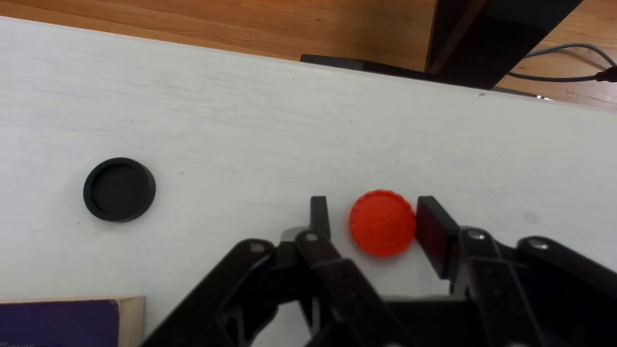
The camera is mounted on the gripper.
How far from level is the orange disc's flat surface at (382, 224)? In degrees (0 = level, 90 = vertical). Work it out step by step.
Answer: Normal (right, down, forward): x=-0.03, y=-0.27, z=-0.96
Up: x=0.00, y=-0.25, z=-0.97
Result: 3 degrees
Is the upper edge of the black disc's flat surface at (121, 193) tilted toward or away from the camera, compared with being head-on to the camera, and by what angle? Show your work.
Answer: Normal (right, down, forward): x=0.03, y=-0.23, z=-0.97
Result: away by 11 degrees
